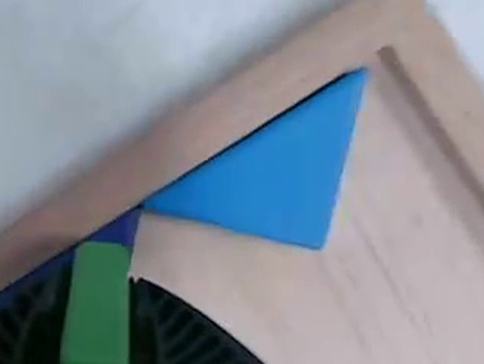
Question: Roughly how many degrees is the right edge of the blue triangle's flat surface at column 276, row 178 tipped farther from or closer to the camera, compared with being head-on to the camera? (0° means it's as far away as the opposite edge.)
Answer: farther from the camera by 10°

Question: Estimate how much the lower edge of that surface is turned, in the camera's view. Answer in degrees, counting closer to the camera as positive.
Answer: -6

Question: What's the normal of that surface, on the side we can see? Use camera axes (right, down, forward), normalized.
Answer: (0.12, 0.11, -0.99)

